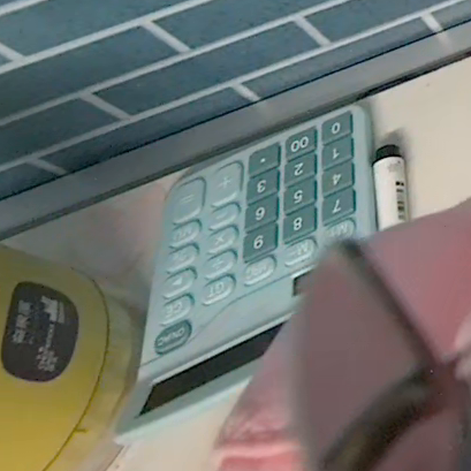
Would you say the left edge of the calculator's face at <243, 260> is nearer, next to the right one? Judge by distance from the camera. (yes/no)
no
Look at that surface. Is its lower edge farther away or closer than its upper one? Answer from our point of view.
closer
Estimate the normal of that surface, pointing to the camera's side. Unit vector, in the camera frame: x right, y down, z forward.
[-0.55, -0.44, -0.71]
